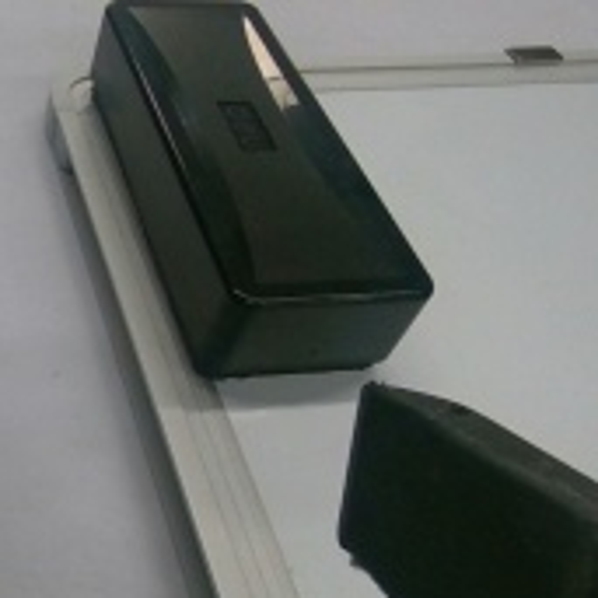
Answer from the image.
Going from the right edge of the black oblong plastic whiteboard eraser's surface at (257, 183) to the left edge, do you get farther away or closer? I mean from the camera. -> Closer
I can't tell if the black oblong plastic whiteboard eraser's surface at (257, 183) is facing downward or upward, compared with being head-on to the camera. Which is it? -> Upward
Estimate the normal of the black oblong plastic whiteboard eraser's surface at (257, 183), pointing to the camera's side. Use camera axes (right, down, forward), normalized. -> x=0.34, y=-0.67, z=-0.66
